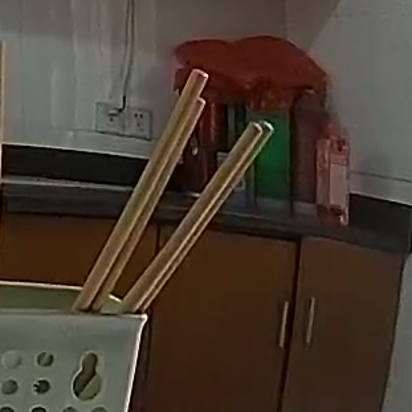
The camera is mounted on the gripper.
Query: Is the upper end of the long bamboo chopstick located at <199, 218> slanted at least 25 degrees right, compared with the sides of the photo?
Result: yes
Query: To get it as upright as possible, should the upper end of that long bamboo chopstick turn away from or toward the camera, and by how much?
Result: turn it away from the camera by 5 degrees
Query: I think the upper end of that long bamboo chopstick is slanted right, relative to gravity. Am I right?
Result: yes
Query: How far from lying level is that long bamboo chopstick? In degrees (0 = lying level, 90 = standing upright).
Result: 59 degrees
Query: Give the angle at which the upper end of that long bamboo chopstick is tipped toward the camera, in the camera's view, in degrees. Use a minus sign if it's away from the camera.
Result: 6
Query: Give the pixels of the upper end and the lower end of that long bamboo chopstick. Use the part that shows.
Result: <265, 121> and <128, 313>
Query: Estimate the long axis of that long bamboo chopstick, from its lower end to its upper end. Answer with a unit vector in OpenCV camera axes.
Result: x=0.61, y=-0.79, z=-0.09
